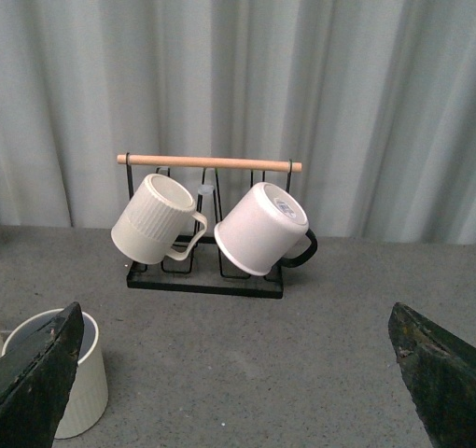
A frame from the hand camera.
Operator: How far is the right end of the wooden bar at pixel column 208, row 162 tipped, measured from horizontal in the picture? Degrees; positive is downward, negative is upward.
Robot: 3
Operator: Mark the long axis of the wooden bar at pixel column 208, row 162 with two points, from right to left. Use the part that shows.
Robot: column 301, row 167 and column 117, row 158
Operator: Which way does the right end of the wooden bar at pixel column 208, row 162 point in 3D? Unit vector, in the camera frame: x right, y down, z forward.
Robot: x=1.00, y=0.07, z=-0.02
